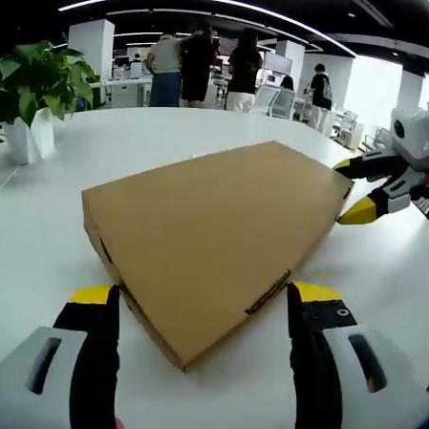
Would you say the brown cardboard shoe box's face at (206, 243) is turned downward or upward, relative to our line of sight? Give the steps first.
Normal (right, down, forward): [0.14, -0.74, -0.66]
Result: Up.
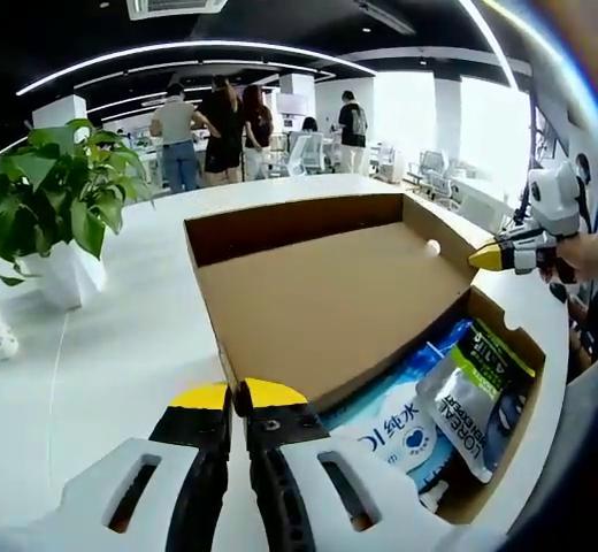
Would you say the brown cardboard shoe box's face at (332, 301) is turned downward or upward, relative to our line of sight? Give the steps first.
Normal (right, down, forward): [0.17, -0.67, -0.72]
Result: Up.
